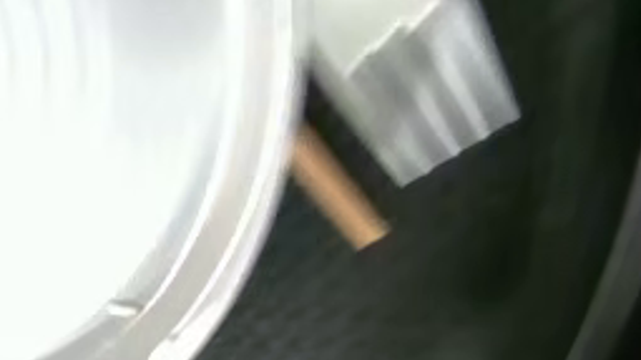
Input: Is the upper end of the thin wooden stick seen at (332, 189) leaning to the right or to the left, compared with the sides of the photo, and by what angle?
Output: To the left by 38°.
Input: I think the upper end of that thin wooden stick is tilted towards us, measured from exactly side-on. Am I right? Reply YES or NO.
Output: YES
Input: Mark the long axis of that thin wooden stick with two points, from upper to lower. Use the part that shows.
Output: (291, 136) and (373, 241)
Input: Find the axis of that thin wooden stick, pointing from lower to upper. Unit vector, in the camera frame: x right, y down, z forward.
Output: (-0.62, -0.77, -0.15)
